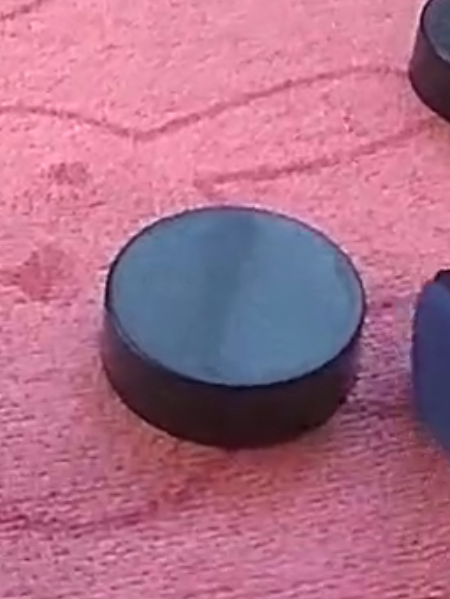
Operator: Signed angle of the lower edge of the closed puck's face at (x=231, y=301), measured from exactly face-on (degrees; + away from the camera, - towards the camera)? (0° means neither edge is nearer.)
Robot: -44
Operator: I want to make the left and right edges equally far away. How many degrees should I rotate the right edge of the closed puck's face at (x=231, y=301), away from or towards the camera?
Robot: Turn it towards the camera by 5°.
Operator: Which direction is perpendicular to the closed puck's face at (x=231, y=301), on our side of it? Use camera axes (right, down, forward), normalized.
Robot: x=0.06, y=-0.69, z=-0.72
